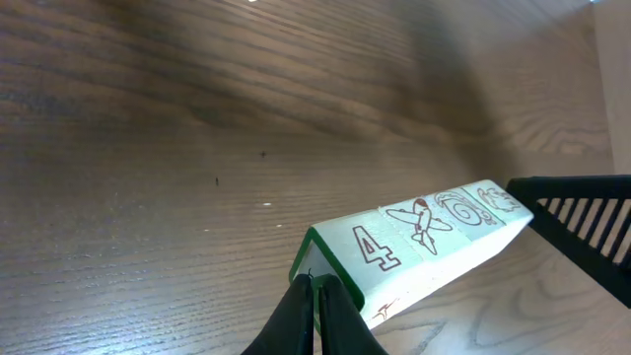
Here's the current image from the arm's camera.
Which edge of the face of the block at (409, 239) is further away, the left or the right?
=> right
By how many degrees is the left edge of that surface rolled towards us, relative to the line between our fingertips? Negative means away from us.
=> 18
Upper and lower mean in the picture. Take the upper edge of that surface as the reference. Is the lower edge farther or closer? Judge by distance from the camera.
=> closer
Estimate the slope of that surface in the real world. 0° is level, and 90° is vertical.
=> 44 degrees
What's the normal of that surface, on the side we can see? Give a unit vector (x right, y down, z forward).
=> [0.31, -0.75, -0.58]
